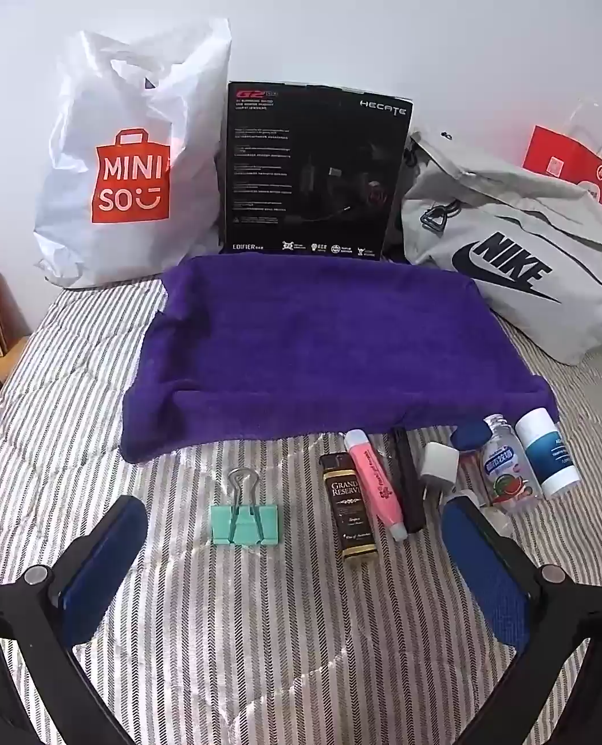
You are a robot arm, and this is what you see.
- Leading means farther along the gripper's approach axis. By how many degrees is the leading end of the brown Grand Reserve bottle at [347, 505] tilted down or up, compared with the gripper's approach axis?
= 35 degrees up
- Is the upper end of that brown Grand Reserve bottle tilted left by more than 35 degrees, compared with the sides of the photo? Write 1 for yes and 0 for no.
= 0
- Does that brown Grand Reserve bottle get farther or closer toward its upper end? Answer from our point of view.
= Farther
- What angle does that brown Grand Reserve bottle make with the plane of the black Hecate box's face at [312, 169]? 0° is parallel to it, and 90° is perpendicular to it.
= 85 degrees
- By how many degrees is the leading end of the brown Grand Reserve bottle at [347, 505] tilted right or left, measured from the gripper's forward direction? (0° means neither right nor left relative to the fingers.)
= 10 degrees left
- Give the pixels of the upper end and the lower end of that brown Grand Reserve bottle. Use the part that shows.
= [334, 451] and [360, 558]
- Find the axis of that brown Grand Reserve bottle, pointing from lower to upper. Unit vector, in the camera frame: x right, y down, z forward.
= x=-0.16, y=-0.72, z=0.68
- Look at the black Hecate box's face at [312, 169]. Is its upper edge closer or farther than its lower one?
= Closer
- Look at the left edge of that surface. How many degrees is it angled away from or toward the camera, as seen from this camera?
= 6 degrees toward
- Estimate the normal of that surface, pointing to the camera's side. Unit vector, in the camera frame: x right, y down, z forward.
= x=0.07, y=0.71, z=-0.70
